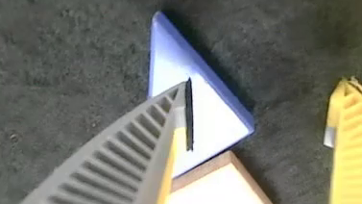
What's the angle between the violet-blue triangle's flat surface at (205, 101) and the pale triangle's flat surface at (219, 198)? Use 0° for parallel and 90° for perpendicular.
4°

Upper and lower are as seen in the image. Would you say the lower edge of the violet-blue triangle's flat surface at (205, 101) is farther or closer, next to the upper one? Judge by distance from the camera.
farther

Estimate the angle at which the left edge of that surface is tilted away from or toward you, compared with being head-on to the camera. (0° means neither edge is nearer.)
away by 3°

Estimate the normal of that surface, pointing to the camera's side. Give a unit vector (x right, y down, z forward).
[-0.10, 0.53, -0.84]

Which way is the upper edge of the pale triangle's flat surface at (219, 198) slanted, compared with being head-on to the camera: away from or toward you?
toward

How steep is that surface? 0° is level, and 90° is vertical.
3°

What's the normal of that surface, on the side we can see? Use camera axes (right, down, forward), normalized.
[-0.03, 0.56, -0.83]

